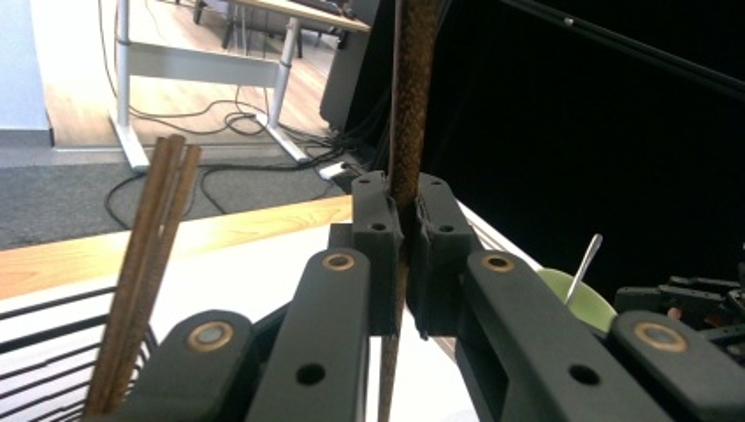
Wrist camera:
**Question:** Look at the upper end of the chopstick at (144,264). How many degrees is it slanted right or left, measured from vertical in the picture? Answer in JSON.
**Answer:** {"direction": "right", "degrees": 17}

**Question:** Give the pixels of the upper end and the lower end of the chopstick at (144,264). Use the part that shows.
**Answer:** (182,136) and (99,415)

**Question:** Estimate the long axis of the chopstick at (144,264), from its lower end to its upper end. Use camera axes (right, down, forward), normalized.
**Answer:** x=0.16, y=-0.96, z=0.23

